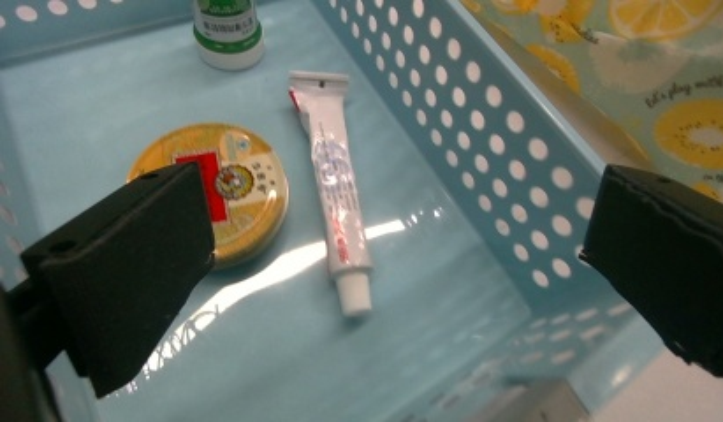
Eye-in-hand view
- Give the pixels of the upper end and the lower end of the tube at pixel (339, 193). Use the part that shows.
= (318, 67) and (359, 315)
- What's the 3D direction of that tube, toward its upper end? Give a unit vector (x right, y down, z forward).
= x=-0.17, y=-0.88, z=0.44
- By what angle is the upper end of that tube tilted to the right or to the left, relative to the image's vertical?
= 9° left
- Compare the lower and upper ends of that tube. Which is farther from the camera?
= Upper
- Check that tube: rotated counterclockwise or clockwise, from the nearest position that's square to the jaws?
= CCW
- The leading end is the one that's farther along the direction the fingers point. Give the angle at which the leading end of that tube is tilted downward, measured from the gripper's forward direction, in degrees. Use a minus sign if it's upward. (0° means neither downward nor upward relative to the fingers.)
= -46
